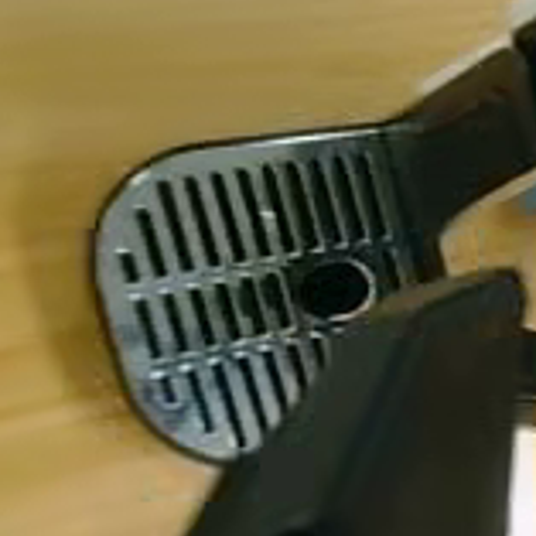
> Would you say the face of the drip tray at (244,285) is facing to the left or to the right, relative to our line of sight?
To the right
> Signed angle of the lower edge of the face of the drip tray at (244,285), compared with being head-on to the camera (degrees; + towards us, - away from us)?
2
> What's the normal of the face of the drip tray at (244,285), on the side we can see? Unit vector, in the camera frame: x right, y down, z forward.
(0.21, -0.05, -0.98)
